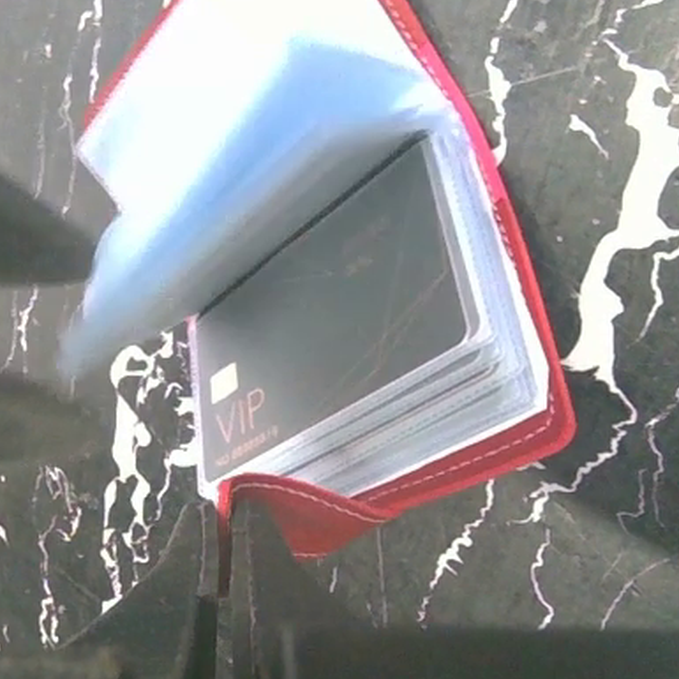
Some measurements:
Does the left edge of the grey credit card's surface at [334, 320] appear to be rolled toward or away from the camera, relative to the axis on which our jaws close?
away
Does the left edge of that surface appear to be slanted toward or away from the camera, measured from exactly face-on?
away
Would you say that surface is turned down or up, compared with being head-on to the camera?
up
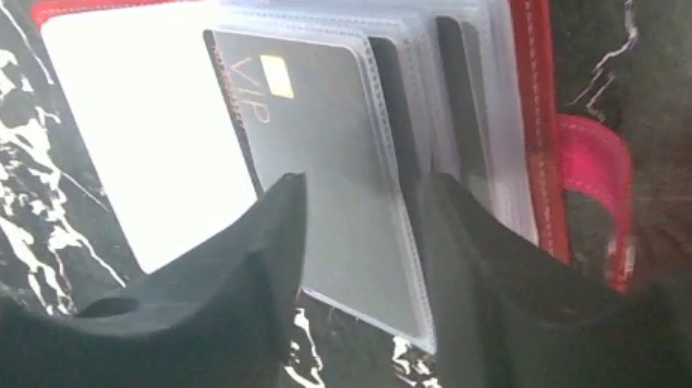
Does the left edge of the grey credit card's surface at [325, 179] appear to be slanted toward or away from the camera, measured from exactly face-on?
away
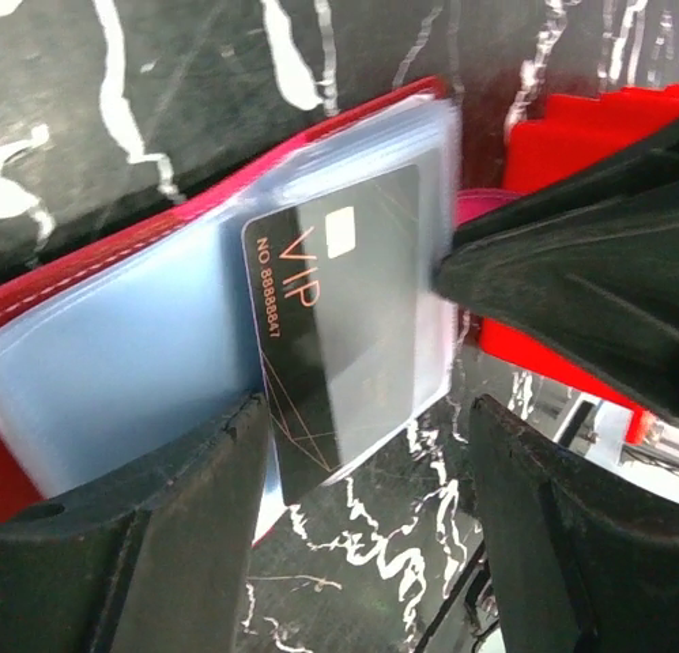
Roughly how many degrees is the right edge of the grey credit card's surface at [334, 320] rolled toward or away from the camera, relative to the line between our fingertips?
away by 46°
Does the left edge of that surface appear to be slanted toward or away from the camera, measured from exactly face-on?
toward
